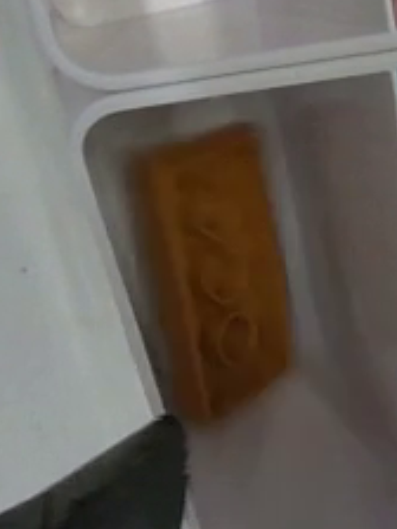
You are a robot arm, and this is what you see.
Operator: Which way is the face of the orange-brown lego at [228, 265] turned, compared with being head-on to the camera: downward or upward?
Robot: down
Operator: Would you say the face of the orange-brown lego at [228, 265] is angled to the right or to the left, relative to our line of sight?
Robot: right
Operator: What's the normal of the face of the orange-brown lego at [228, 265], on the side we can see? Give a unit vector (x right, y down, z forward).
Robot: x=0.75, y=0.11, z=-0.66
